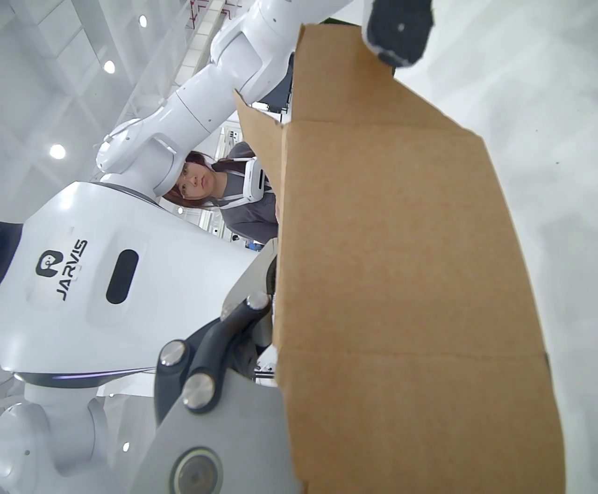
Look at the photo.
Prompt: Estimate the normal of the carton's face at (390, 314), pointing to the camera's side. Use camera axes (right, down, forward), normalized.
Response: x=-0.01, y=-0.36, z=-0.93

